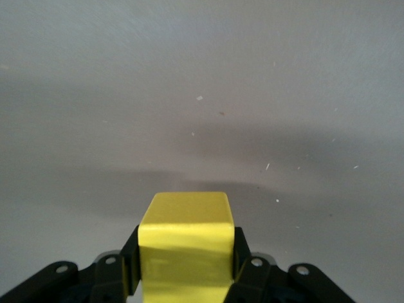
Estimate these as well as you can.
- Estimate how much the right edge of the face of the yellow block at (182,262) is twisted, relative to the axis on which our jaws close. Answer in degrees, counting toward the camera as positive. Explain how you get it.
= Normal (right, down, forward): [0.02, 0.16, -0.99]
Line between the fingertips: [1.00, -0.01, -0.01]
Result: -2
